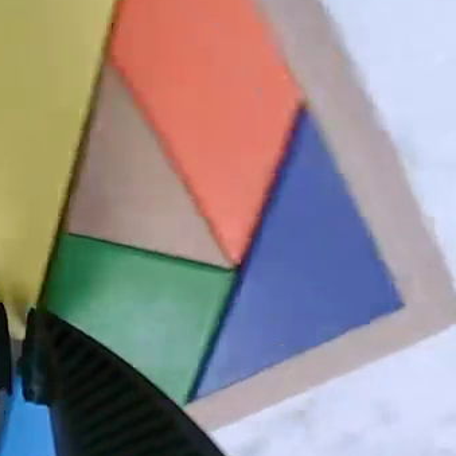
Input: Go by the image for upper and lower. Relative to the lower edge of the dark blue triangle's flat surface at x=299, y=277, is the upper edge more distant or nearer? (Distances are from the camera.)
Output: Nearer.
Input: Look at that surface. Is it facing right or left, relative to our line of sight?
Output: Right.
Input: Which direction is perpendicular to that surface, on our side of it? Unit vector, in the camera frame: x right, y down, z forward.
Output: x=0.24, y=0.36, z=-0.90
